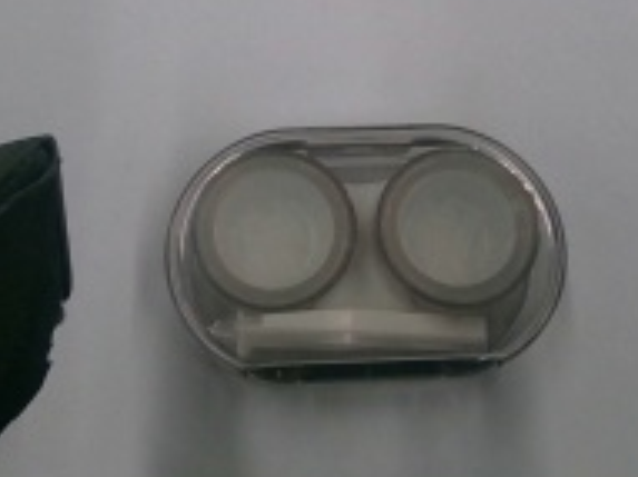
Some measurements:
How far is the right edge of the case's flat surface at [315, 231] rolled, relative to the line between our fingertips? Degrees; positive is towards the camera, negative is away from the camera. -1
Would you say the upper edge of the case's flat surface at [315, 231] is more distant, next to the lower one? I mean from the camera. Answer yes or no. yes
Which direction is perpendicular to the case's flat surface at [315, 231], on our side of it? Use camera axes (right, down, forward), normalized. (0.02, -0.21, -0.98)
